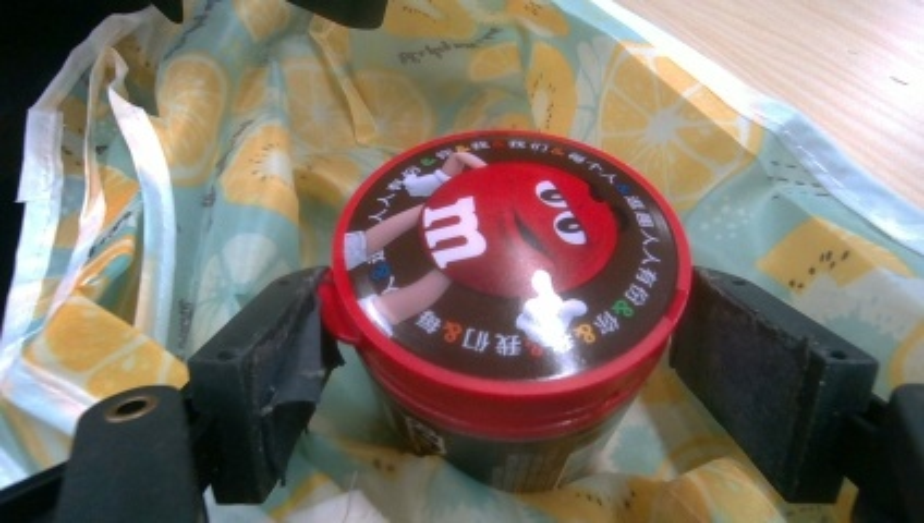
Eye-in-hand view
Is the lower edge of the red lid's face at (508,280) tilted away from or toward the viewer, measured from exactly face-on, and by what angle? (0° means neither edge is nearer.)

35° toward the viewer

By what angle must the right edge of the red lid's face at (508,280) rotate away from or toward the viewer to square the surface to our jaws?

0°

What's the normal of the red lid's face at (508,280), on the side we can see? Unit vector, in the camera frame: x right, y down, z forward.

[0.00, -0.60, -0.80]

